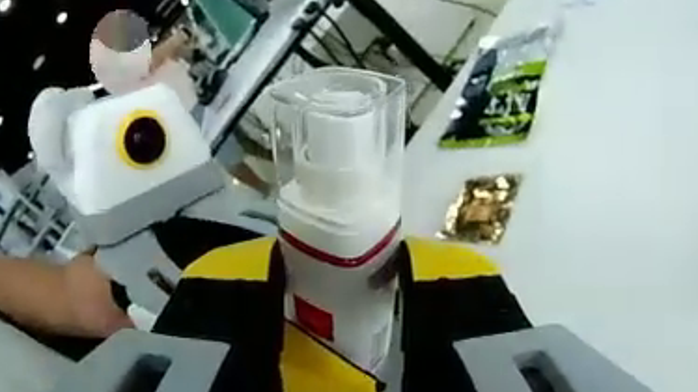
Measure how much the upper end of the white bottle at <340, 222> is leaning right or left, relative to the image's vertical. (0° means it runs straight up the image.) 1 deg left
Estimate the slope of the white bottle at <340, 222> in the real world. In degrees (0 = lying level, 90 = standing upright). 46 deg
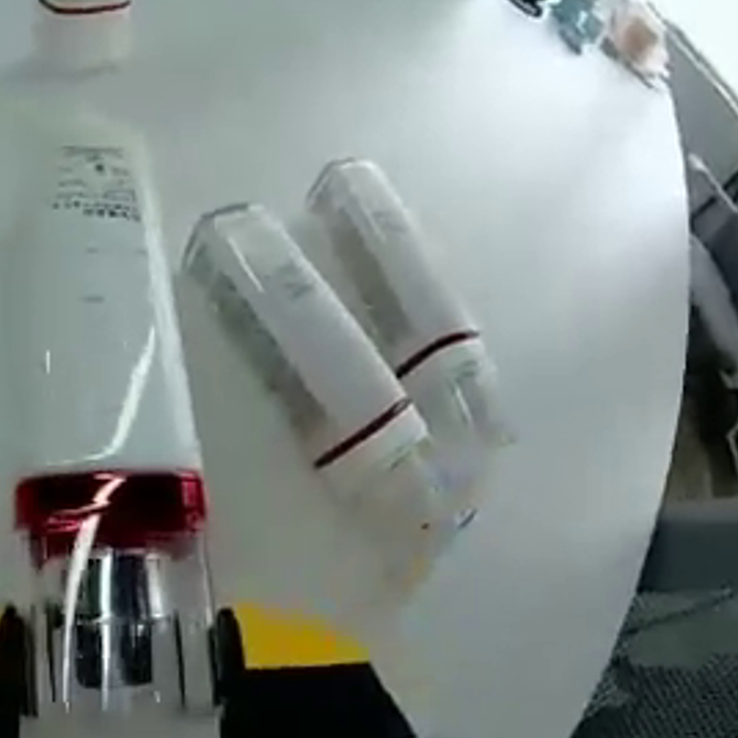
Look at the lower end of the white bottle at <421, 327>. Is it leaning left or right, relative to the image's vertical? right
